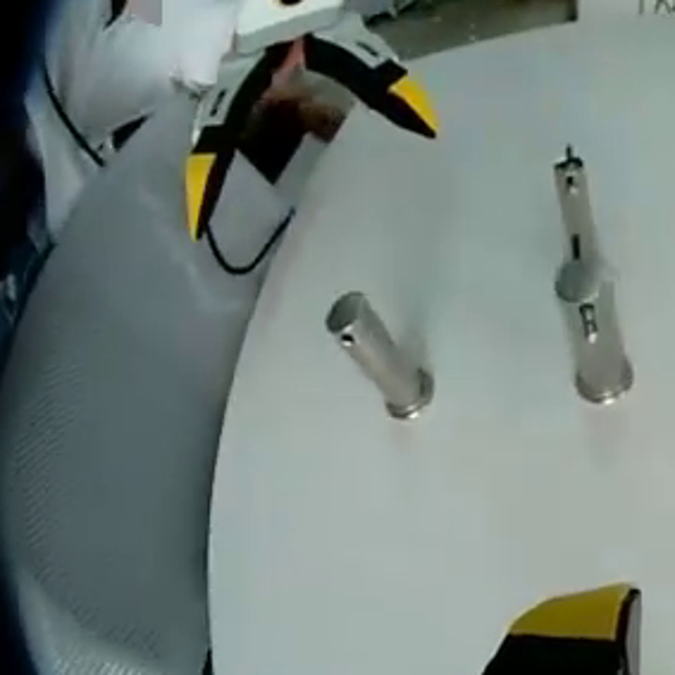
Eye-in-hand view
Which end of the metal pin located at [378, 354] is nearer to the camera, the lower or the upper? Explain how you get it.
Ends: upper [336, 300]; lower [422, 407]
Axis, lower to upper (right, down, forward): (-0.55, -0.59, -0.59)
Result: upper
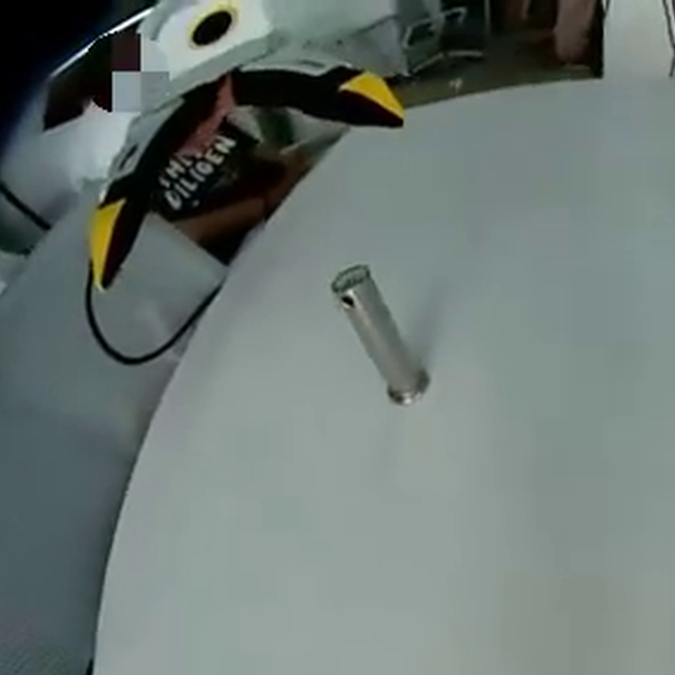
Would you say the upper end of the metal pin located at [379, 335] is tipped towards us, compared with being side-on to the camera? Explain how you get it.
Ends: upper [345, 270]; lower [416, 399]
Axis, lower to upper (right, down, forward): (-0.46, -0.66, -0.59)
Result: yes
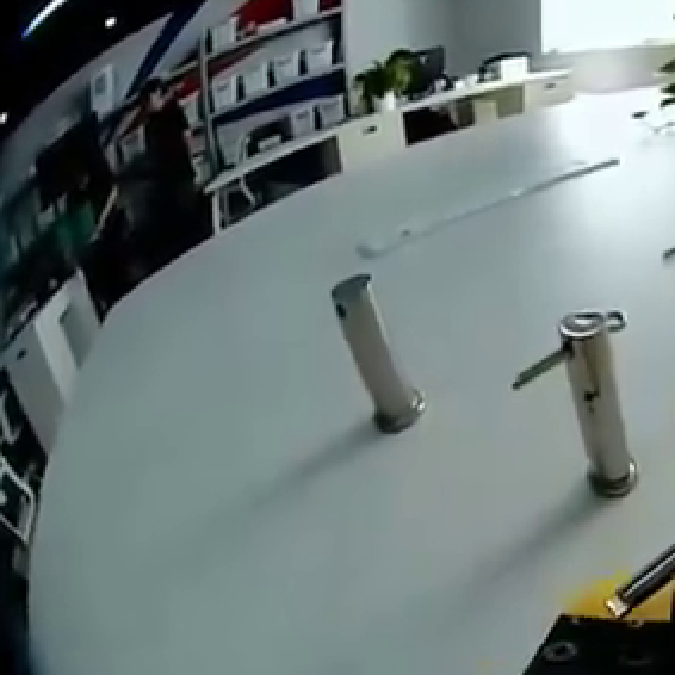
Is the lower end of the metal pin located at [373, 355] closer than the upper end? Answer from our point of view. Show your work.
Ends: lower [407, 427]; upper [344, 280]
Axis, upper to lower (right, down, forward): (0.40, 0.82, 0.41)
Result: no
